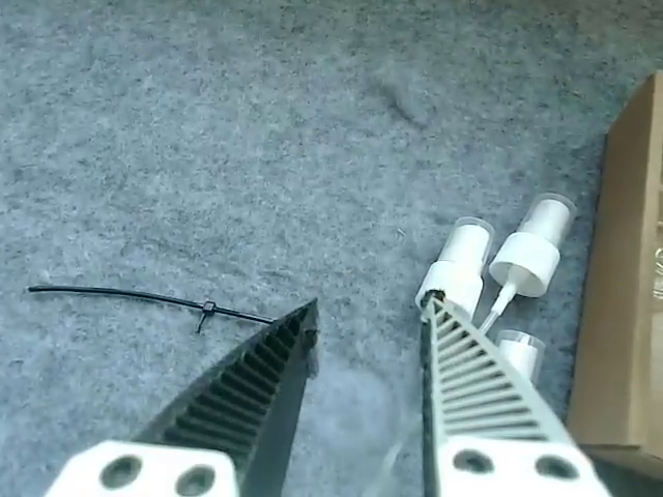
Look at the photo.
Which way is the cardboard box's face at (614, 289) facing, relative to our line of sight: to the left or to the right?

left

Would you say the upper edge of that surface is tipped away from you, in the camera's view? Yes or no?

yes

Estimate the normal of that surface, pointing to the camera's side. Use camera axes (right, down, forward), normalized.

[-0.95, -0.30, 0.13]

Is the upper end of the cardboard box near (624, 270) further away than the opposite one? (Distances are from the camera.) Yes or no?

yes

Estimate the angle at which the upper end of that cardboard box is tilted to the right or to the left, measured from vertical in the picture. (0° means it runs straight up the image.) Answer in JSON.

{"direction": "right", "degrees": 4}

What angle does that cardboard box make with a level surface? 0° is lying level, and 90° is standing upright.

0°

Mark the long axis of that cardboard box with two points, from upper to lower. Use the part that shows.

(636, 74) and (609, 465)

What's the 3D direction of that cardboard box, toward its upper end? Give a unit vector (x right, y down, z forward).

[0.29, -0.89, 0.36]

